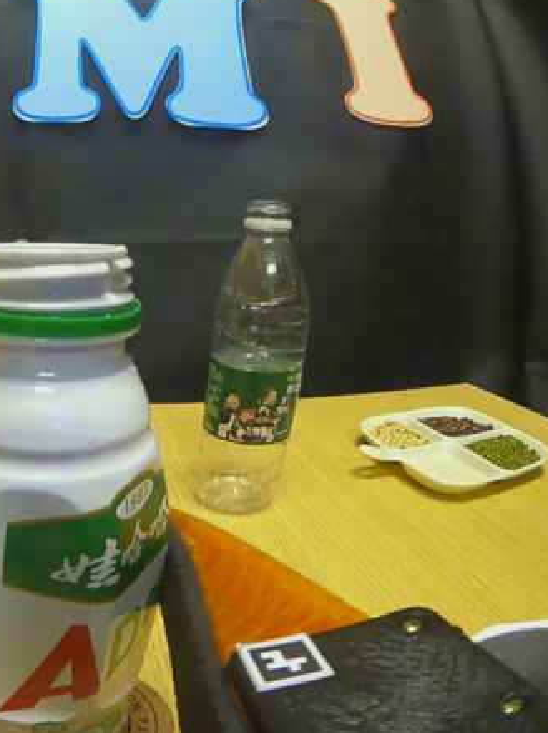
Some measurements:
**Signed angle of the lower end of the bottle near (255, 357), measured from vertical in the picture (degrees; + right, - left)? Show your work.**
Ends: lower (230, 512); upper (266, 200)
Result: -7

